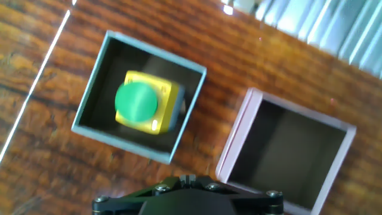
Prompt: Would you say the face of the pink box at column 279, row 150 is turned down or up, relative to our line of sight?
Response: Down

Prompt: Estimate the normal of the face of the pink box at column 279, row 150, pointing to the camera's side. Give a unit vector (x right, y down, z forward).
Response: (-0.02, 0.09, -1.00)

